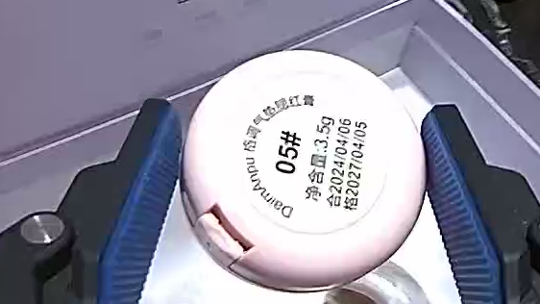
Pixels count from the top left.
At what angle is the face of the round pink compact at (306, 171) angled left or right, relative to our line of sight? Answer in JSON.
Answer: {"direction": "right", "degrees": 11}
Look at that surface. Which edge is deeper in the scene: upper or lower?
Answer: The upper edge.
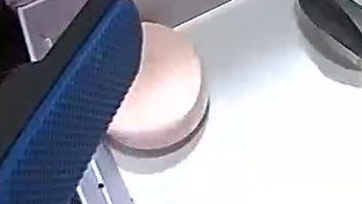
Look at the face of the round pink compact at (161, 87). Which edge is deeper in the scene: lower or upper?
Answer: The upper edge.
